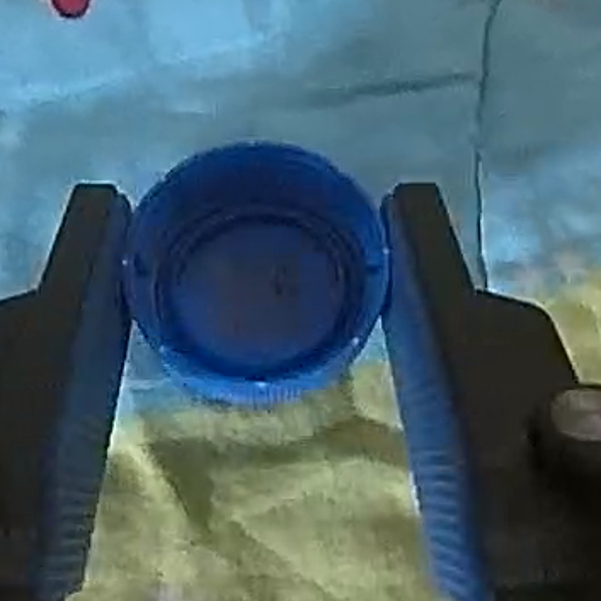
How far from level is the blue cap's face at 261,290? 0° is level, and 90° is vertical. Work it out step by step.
Normal (right, down, forward): x=0.08, y=0.10, z=-0.99
Up: x=0.14, y=-0.33, z=-0.93
Result: 25°
